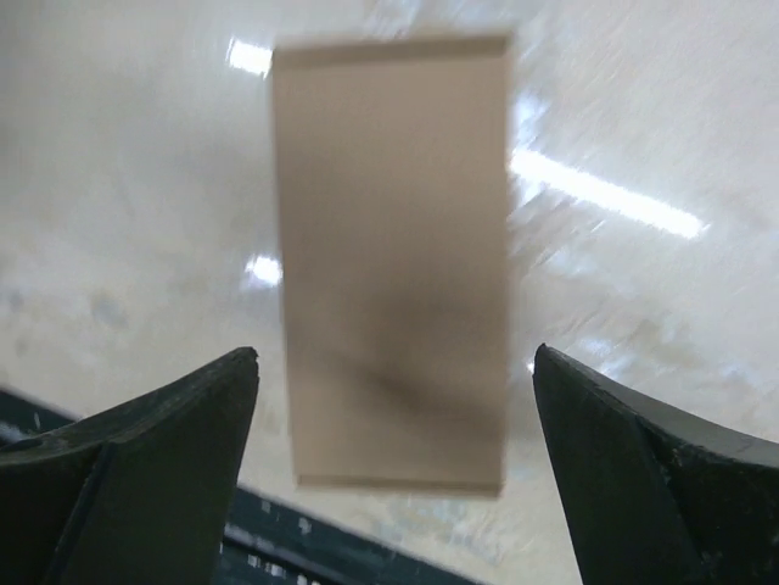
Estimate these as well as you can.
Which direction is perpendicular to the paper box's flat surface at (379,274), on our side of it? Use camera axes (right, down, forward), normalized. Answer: x=-0.13, y=0.16, z=-0.98
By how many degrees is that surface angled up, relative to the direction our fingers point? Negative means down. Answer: 40
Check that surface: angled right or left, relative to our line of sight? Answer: Left
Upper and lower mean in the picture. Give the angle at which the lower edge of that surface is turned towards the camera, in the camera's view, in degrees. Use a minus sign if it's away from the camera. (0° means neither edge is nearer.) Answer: -7
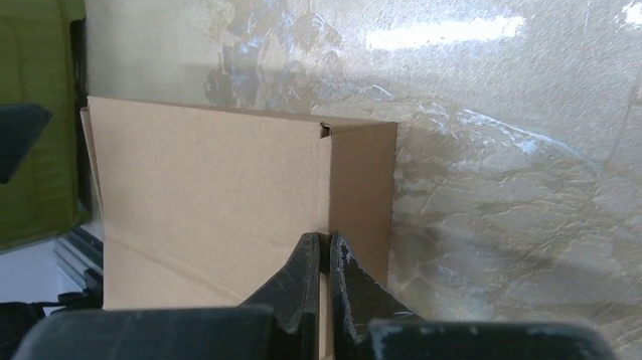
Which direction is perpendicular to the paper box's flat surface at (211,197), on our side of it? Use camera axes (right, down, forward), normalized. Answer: x=-0.61, y=0.17, z=-0.77
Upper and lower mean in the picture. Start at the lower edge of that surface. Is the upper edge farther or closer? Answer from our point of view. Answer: Closer
